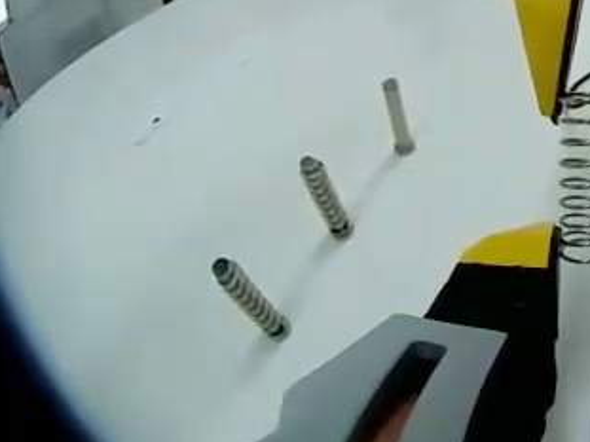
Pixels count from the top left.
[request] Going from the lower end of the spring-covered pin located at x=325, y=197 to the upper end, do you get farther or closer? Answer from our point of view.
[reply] closer
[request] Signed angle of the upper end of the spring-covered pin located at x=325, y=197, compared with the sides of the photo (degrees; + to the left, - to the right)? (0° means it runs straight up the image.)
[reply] 27
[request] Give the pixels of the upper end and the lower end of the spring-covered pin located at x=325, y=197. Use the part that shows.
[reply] x=306, y=156 and x=346, y=237
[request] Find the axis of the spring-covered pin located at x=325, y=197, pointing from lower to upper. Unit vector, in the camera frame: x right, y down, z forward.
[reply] (-0.39, -0.64, -0.66)
